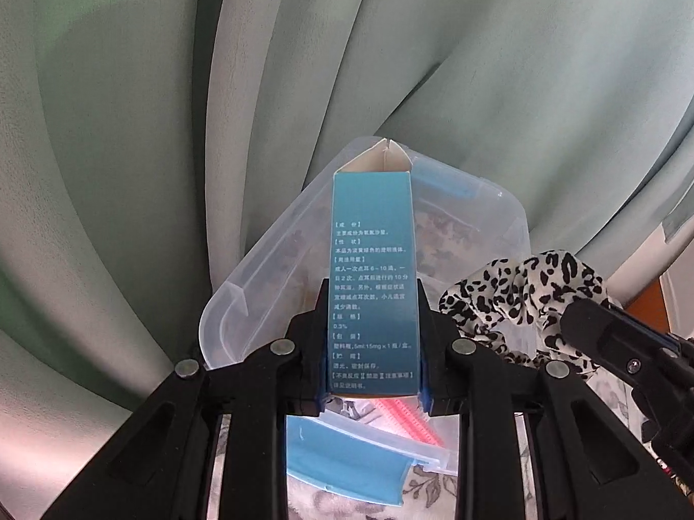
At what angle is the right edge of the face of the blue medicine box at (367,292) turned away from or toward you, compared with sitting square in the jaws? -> toward by 4°
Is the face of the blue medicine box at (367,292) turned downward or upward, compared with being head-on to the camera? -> up
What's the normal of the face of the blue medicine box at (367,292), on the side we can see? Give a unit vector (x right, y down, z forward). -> [-0.11, -0.28, -0.95]
